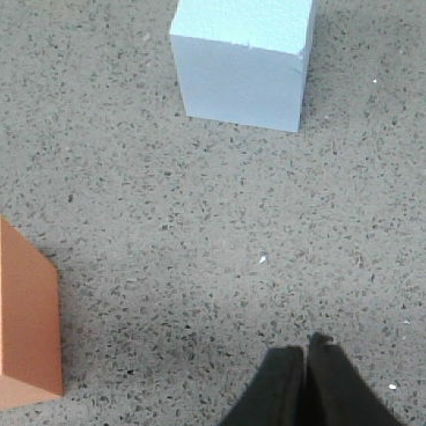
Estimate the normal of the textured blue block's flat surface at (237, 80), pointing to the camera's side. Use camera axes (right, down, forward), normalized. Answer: [-0.19, 0.89, -0.40]
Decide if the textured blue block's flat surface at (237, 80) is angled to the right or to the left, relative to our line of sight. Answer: to the left
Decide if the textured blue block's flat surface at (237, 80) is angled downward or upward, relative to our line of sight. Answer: downward
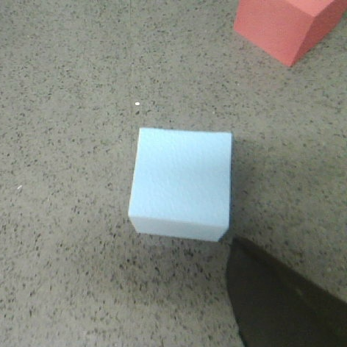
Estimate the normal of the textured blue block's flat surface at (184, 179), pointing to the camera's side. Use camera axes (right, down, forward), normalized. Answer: [0.02, -0.34, -0.94]
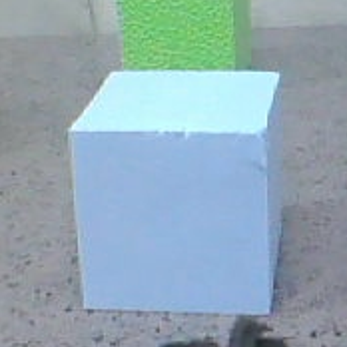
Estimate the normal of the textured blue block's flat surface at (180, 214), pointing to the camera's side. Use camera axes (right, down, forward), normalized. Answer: [-0.16, 0.39, -0.91]
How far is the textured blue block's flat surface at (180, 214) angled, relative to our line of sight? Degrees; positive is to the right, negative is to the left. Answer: -10
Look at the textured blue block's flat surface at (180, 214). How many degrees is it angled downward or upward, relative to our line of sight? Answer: downward by 25 degrees
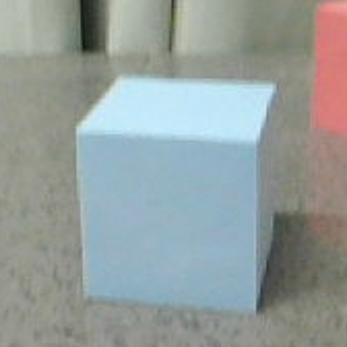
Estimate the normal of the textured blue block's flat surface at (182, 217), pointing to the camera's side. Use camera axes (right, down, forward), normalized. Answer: [-0.19, 0.35, -0.92]
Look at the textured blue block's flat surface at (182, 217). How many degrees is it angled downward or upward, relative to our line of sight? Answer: downward by 23 degrees
